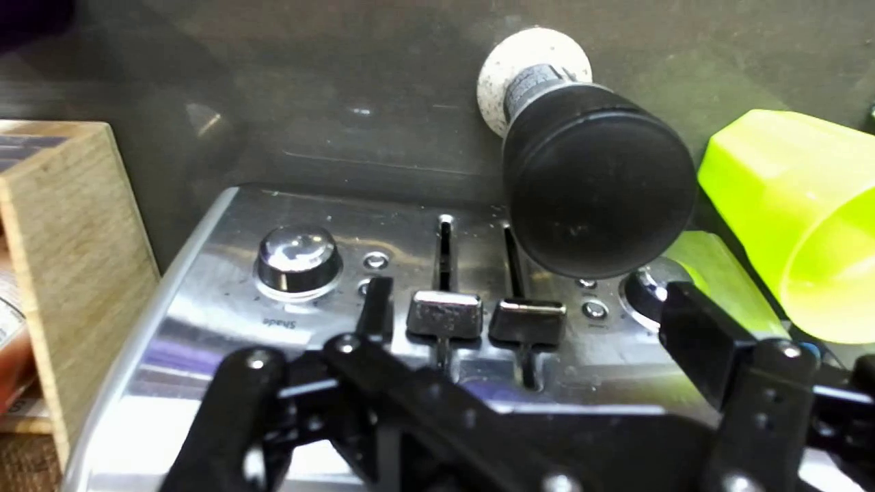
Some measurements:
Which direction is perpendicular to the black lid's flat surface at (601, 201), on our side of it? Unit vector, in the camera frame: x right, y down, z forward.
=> (-0.04, 0.47, -0.88)
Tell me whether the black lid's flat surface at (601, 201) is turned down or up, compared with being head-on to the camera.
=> down
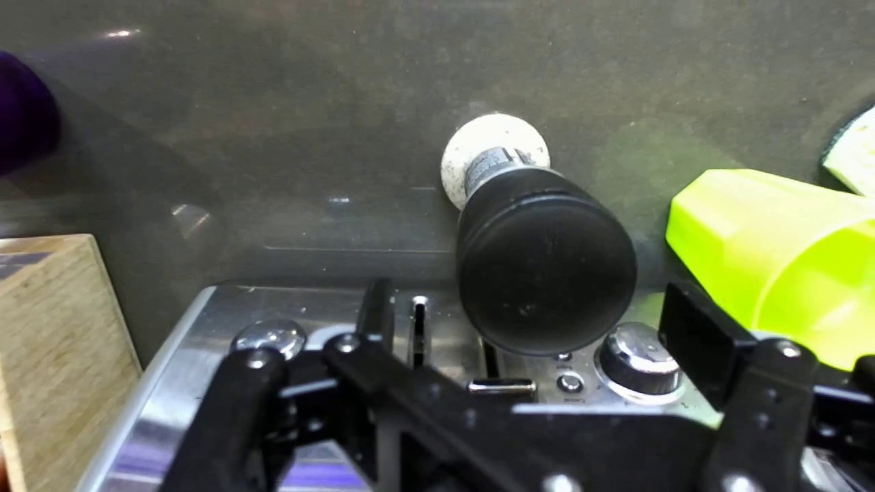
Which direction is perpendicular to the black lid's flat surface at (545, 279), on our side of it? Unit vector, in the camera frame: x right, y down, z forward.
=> (-0.01, 0.35, -0.94)
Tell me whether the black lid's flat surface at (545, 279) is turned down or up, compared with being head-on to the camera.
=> down
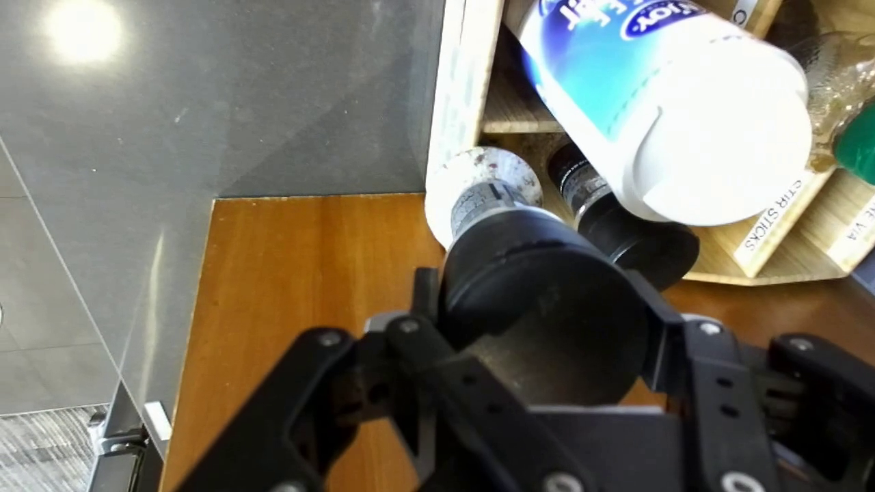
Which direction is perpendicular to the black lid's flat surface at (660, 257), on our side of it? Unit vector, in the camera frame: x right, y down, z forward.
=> (0.27, 0.55, -0.79)
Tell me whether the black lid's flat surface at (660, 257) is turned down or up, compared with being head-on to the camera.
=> down
